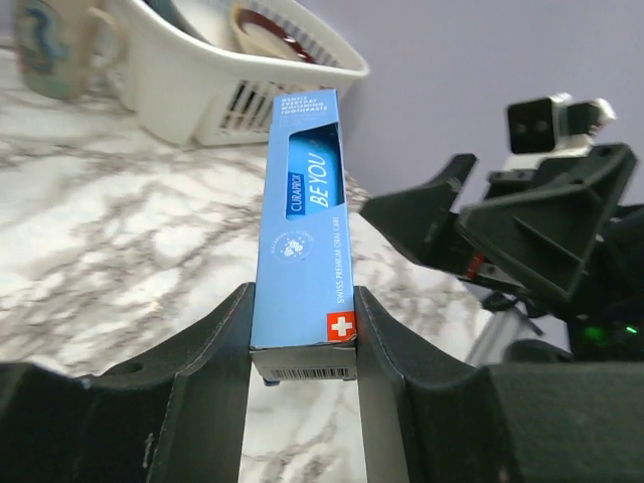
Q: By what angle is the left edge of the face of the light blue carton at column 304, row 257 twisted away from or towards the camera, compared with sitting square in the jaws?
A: 8 degrees away
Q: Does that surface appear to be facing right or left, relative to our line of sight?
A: left
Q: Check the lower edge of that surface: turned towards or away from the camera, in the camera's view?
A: towards
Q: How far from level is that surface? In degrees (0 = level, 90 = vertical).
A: 37 degrees
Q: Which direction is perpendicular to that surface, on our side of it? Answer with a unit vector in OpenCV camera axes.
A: x=-0.15, y=-0.65, z=-0.75
